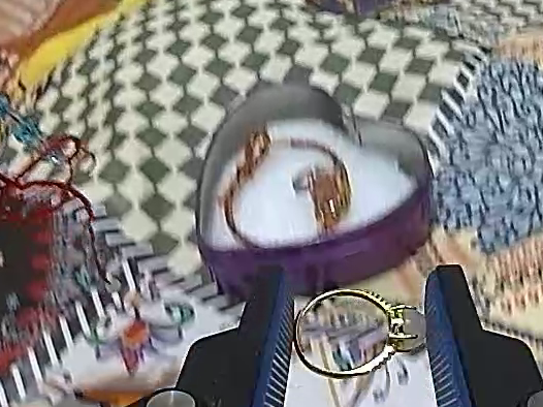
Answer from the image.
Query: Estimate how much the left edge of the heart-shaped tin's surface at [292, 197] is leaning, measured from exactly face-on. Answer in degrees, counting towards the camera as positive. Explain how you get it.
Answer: Normal (right, down, forward): [-0.19, -0.62, -0.76]
Result: -12
